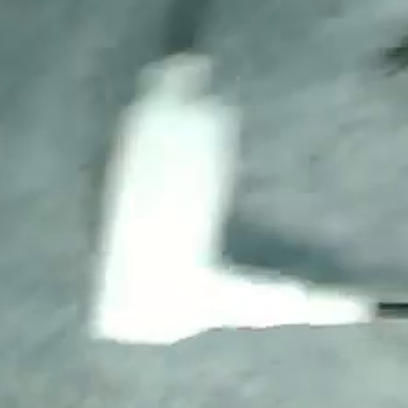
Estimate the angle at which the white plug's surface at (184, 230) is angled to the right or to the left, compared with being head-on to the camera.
to the right by 1 deg
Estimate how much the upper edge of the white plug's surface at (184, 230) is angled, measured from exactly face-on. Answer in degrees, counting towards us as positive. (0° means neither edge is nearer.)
5
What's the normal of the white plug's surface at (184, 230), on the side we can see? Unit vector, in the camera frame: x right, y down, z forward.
(0.03, 0.05, -1.00)
